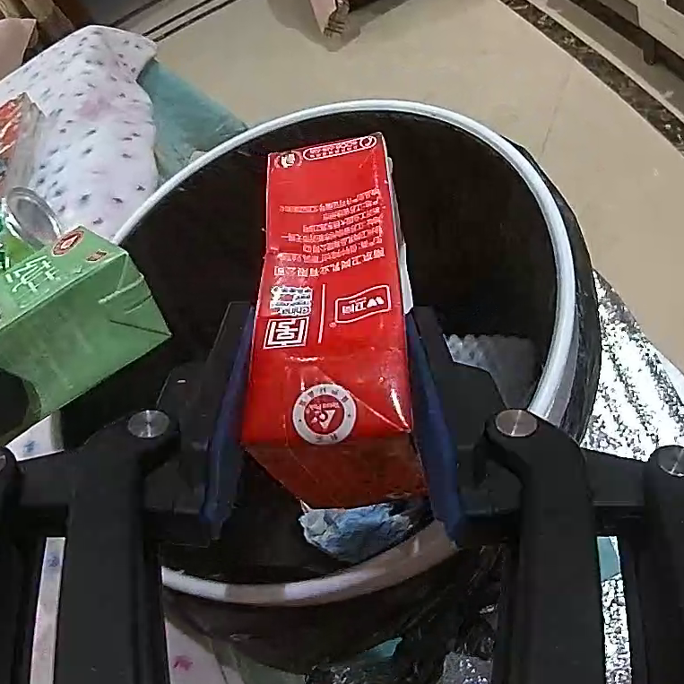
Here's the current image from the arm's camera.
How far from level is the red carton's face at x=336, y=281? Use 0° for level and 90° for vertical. 10 degrees.
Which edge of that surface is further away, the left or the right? Left.
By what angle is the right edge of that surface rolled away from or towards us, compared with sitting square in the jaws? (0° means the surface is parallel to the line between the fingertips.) Towards by 12 degrees.
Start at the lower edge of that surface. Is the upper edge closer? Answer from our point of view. Nope.
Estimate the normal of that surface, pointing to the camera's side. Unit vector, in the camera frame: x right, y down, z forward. x=-0.18, y=-0.49, z=-0.85
